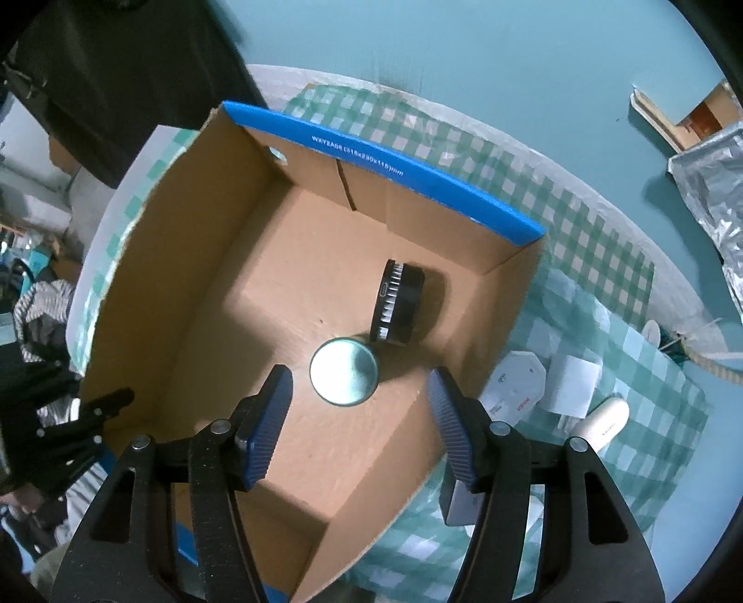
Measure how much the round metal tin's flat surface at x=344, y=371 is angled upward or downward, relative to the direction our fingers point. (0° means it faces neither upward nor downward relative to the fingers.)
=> 22 deg up
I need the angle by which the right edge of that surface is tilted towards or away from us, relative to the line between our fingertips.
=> 6 deg towards
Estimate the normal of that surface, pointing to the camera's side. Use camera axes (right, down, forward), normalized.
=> [-0.05, -0.11, -0.99]
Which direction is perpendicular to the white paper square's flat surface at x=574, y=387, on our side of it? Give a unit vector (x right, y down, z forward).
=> [-0.08, -0.09, -0.99]
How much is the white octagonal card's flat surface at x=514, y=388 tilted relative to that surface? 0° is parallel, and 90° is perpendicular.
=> 3 deg
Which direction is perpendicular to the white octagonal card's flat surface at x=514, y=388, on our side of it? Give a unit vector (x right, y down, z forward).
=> [-0.04, -0.12, -0.99]
